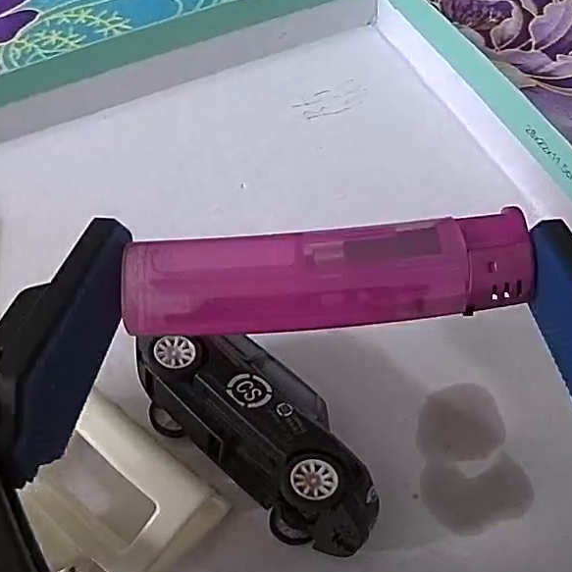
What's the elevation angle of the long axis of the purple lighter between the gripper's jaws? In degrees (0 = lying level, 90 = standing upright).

1 degree.

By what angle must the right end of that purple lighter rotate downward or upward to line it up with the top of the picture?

Turn it 5 degrees down.

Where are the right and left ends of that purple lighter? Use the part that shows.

(x=532, y=253) and (x=121, y=291)

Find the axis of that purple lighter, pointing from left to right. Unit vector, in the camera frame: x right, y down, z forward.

(1.00, -0.08, -0.04)

